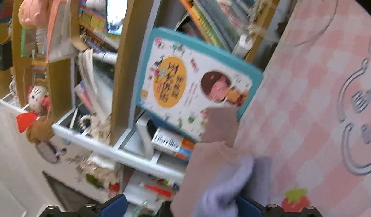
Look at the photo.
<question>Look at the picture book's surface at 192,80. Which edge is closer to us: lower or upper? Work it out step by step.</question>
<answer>Normal (right, down, forward): [-0.47, 0.32, -0.82]
Result: The upper edge</answer>
